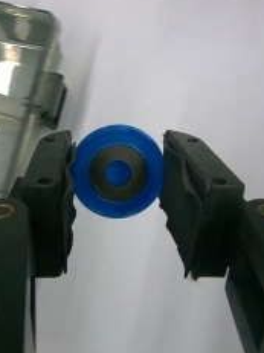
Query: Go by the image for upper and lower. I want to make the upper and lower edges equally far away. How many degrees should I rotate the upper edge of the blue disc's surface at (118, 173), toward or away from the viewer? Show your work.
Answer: Normal (right, down, forward): x=0.12, y=0.23, z=-0.96
Result: turn it 13 degrees away from the viewer
